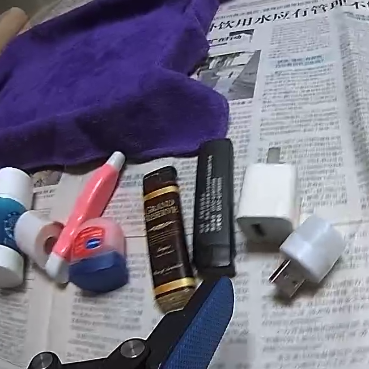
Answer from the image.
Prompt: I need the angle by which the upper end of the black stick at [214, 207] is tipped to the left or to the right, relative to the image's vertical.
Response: 1 deg right.

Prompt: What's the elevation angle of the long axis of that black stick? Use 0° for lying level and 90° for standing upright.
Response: 0 deg.

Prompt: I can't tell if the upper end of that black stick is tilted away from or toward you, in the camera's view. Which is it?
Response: Away.

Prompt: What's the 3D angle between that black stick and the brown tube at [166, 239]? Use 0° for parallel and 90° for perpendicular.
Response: 11 deg.

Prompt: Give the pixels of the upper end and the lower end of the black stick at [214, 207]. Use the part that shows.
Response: [217, 138] and [215, 276]

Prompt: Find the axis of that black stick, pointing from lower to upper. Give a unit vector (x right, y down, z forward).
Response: (0.08, -0.82, 0.57)

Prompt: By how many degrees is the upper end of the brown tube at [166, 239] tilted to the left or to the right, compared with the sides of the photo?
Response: 7 deg left.

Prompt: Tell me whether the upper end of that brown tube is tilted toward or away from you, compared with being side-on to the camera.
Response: Away.

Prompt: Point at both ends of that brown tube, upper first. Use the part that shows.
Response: [160, 166] and [178, 311]

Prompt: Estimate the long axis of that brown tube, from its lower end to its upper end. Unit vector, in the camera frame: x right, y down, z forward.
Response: (-0.10, -0.77, 0.63)

